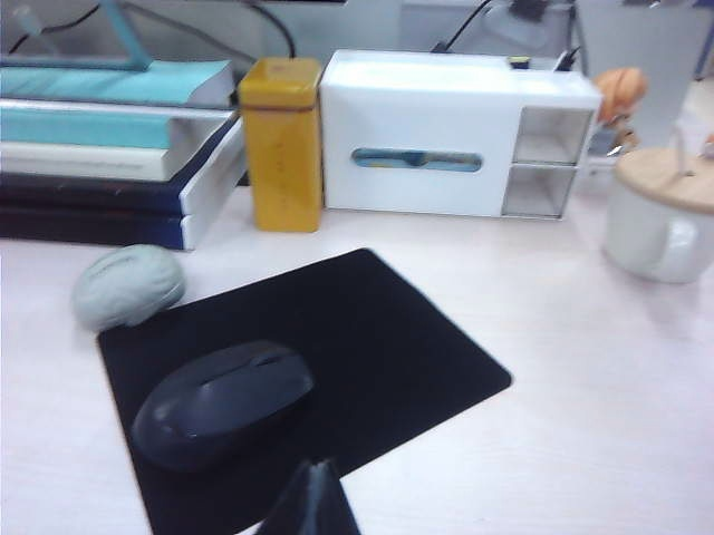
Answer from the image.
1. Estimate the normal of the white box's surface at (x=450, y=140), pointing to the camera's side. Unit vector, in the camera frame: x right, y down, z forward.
x=-0.07, y=0.59, z=-0.80
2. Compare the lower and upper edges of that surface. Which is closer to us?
upper
